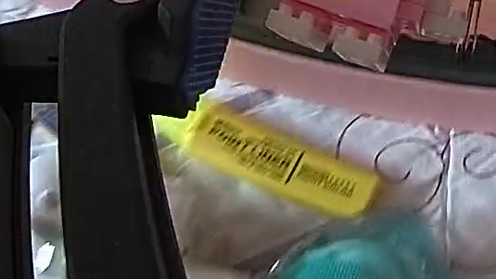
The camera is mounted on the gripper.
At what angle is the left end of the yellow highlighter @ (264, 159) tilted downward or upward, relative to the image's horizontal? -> 25 deg up.
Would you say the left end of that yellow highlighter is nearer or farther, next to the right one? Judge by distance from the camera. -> Farther.
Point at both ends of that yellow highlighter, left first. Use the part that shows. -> (161, 105) and (371, 202)
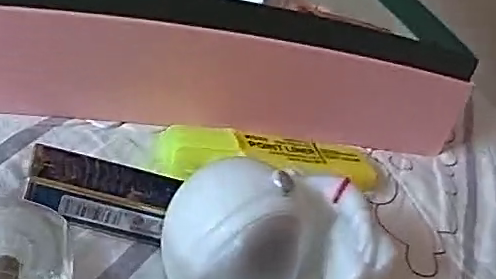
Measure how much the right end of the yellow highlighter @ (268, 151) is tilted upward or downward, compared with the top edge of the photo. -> 7 deg down.
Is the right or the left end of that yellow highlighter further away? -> Right.
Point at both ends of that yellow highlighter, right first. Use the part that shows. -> (380, 165) and (154, 139)
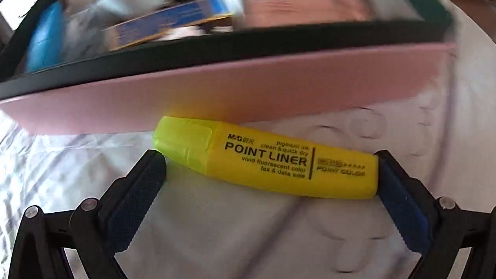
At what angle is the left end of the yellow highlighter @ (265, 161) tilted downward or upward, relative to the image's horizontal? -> 12 deg up.
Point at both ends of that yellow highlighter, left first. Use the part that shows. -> (154, 130) and (380, 180)
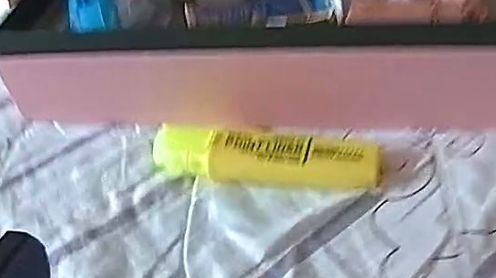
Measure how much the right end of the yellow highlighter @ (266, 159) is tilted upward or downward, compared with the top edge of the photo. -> 6 deg down.
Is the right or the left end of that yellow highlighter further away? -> Left.
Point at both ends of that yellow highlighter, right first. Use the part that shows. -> (380, 169) and (153, 147)
